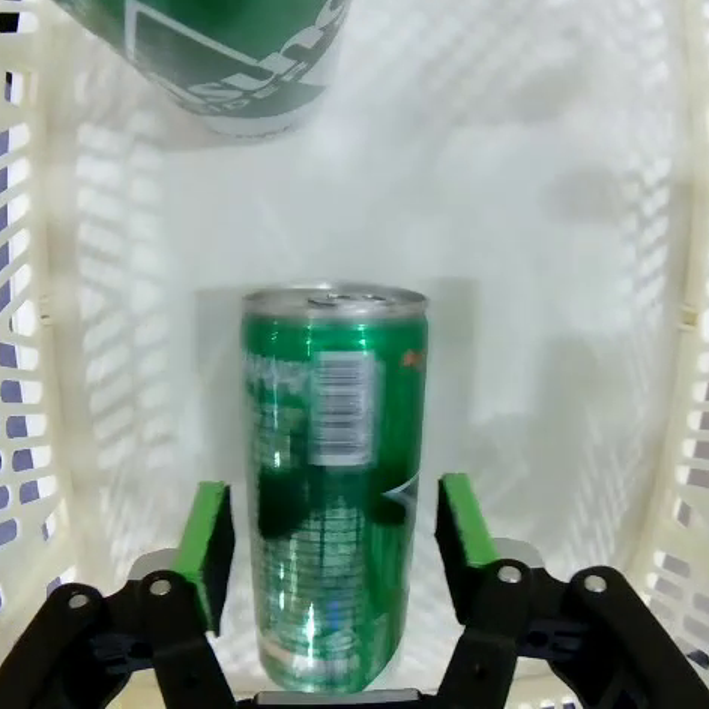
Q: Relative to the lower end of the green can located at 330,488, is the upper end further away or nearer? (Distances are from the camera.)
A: nearer
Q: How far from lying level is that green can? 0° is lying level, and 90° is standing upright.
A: 3°
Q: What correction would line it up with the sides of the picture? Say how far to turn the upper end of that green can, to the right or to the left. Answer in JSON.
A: {"turn": "left", "degrees": 1}
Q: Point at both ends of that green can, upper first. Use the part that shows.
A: 333,282 and 328,693
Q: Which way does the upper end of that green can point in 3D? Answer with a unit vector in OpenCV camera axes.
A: x=0.02, y=-0.98, z=-0.18
